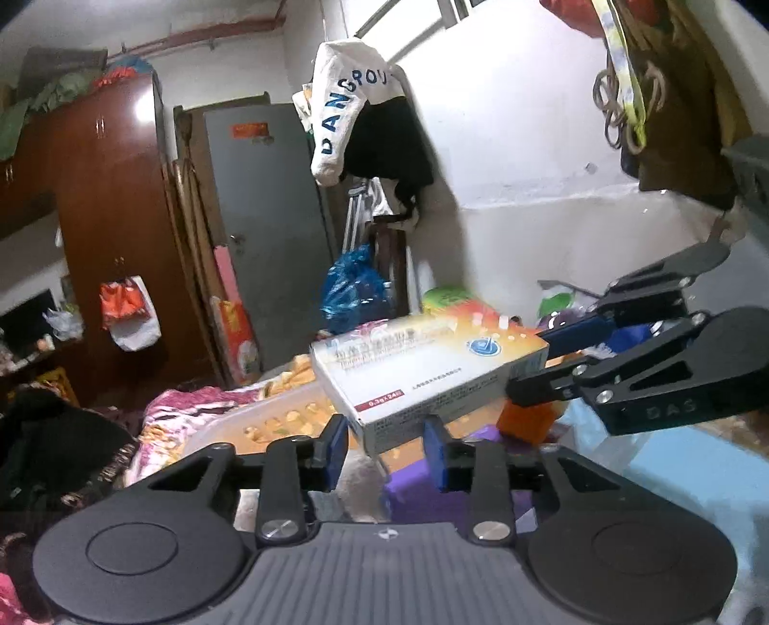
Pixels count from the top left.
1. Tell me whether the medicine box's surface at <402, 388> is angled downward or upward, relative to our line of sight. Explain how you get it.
Normal (right, down, forward): (0.05, -0.90, -0.43)
Result: Up.
